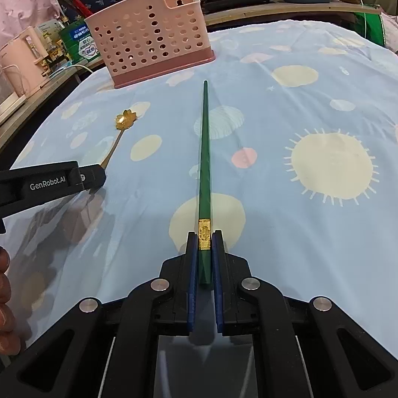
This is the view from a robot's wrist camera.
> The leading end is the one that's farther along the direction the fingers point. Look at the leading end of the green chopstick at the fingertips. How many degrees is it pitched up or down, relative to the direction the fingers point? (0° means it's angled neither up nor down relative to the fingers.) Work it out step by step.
Ends: upper column 206, row 81; lower column 204, row 286
Axis, lower to upper (right, down, forward): [0.02, -0.78, 0.63]
Fingers: [0.03, -0.32, 0.95]
Result: up by 32 degrees
